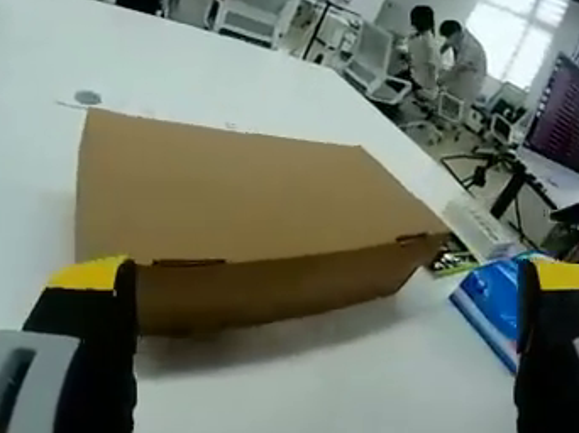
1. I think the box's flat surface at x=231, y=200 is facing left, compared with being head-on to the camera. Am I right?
no
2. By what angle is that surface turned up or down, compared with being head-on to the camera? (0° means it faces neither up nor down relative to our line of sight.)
up by 51°
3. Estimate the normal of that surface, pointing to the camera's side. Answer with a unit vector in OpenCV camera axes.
x=0.34, y=-0.74, z=-0.59
